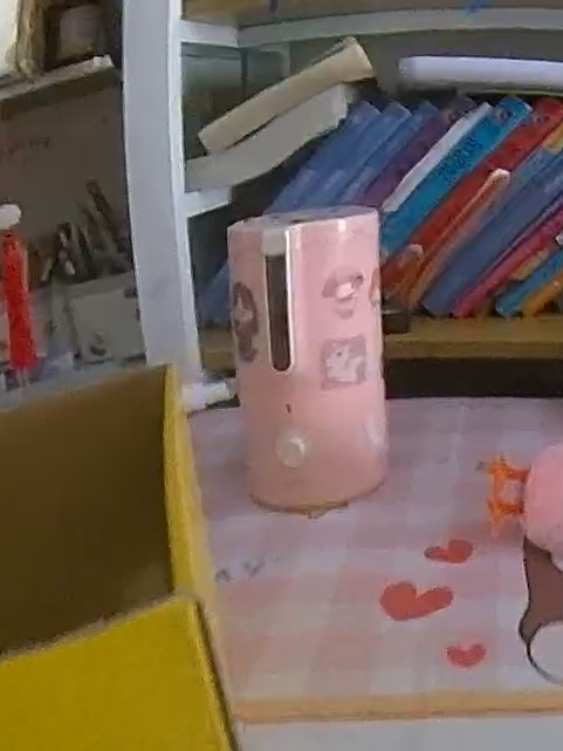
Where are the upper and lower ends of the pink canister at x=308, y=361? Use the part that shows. x=301, y=212 and x=322, y=510
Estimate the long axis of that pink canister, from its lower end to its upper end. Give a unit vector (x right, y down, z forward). [-0.12, -0.96, -0.26]
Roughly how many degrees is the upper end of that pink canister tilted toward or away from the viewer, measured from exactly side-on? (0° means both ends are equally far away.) 15 deg toward
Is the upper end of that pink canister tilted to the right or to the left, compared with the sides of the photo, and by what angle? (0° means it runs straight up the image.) 4 deg left
